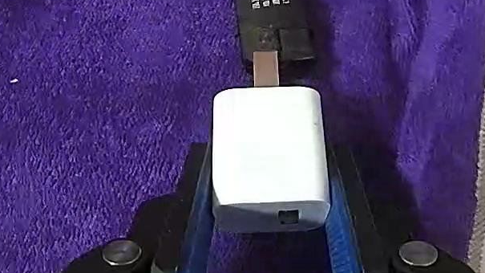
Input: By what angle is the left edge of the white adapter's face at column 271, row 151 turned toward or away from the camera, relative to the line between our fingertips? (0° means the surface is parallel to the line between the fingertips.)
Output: 0 degrees.
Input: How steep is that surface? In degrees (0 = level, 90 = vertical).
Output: 4 degrees.
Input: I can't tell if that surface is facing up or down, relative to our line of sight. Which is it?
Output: Up.
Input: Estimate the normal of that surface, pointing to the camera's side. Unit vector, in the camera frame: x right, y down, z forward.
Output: (-0.05, -0.40, -0.92)
